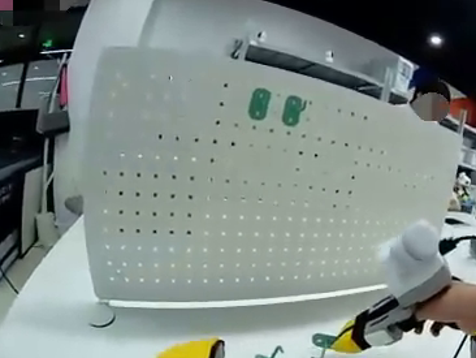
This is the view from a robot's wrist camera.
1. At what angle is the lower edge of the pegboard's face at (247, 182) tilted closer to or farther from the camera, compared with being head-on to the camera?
farther from the camera by 11 degrees
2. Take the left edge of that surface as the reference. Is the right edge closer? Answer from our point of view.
no
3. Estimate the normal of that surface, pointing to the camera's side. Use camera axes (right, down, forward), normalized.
(0.18, 0.18, -0.97)
